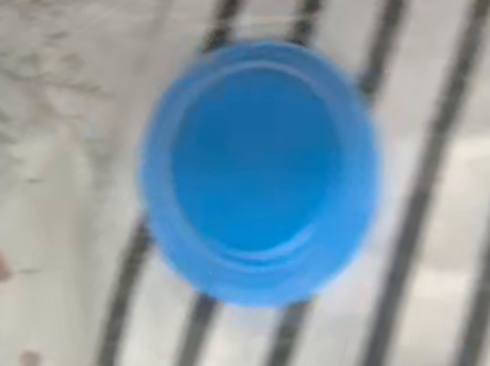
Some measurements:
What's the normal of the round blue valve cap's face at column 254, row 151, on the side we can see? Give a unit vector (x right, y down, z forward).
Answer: [-0.18, -0.02, -0.98]
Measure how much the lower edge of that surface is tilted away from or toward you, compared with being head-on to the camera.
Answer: 3 degrees toward
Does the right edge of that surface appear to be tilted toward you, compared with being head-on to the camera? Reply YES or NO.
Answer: YES
